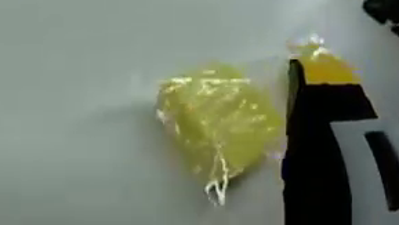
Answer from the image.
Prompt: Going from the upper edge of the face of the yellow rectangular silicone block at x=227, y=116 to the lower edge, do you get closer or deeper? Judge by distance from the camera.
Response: closer

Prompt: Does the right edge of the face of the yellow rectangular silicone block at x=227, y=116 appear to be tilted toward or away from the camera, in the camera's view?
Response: away

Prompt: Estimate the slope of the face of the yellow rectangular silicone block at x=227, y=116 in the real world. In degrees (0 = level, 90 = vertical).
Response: 1 degree

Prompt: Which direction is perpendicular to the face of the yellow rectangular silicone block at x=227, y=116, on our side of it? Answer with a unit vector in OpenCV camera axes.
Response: (0.48, -0.48, -0.73)

